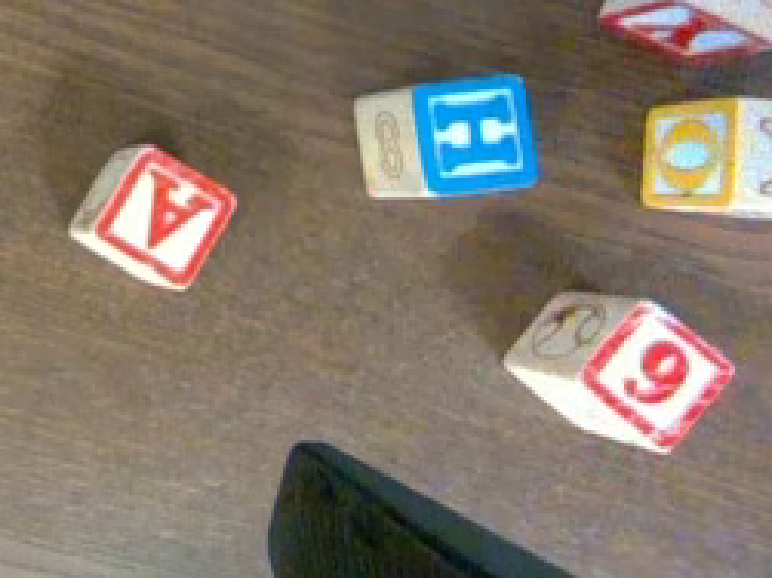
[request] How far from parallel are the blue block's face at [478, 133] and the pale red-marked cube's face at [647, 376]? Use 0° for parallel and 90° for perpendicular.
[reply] 2°.
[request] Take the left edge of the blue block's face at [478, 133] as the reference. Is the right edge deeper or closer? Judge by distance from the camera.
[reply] Deeper.
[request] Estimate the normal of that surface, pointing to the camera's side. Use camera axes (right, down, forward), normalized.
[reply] x=0.44, y=0.08, z=-0.90
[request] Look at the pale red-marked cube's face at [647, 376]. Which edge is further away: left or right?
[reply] Right.
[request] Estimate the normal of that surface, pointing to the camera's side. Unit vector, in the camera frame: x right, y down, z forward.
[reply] x=0.46, y=0.07, z=-0.89
